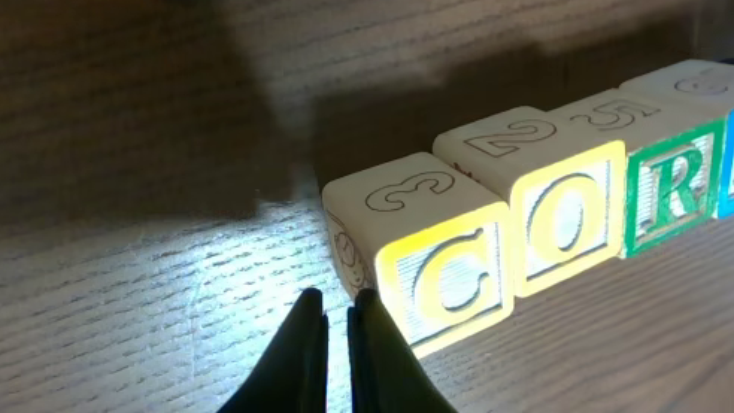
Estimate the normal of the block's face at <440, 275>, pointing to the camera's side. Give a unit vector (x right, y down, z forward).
[0.39, 0.37, -0.84]
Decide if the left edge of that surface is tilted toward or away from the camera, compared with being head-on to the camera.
Toward
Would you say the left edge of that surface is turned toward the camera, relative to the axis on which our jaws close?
Yes
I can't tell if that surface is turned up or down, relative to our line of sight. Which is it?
Down
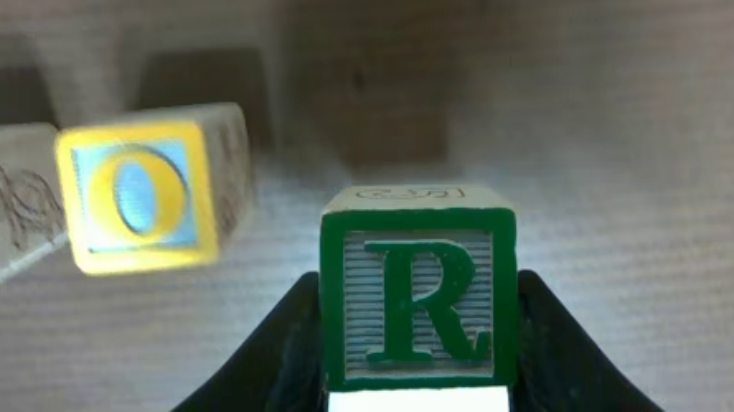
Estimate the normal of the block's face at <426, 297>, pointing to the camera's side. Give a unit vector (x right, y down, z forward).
[-0.05, 0.10, -0.99]
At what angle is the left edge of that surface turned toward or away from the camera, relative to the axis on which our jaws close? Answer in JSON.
{"direction": "toward", "degrees": 1}
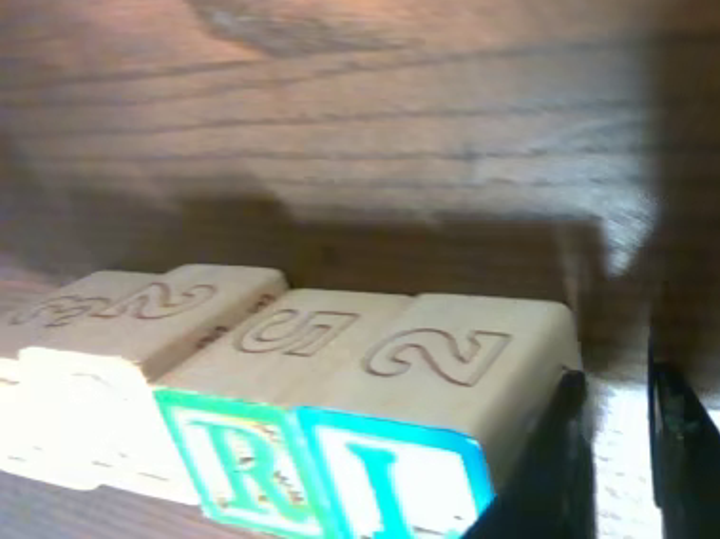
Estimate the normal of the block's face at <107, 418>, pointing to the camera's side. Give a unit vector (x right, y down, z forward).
[-0.61, 0.42, -0.67]
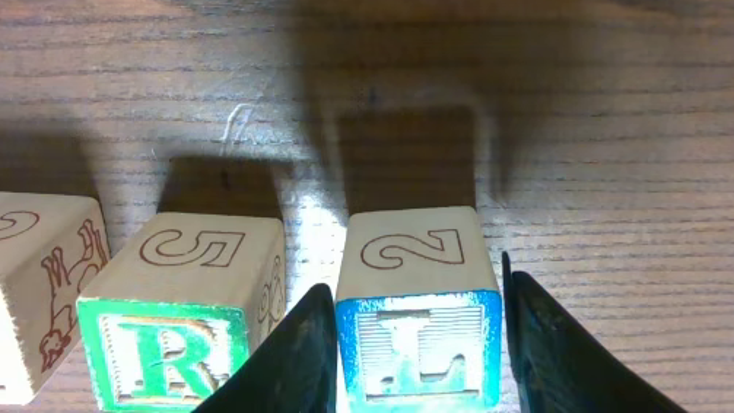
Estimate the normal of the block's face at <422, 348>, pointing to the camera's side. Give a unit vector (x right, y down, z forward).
[-0.05, 0.42, -0.91]
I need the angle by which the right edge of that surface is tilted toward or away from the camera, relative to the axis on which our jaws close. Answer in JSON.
{"direction": "away", "degrees": 2}
